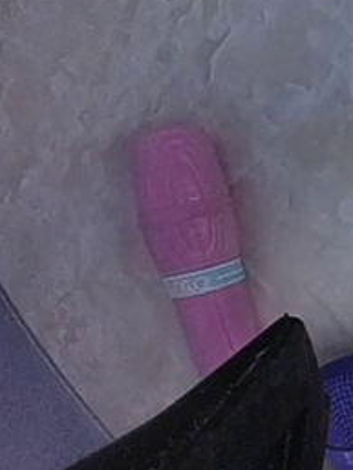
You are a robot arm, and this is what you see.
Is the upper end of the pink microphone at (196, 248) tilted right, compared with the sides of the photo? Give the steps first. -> Ends: upper (166, 127); lower (236, 366)
Result: no
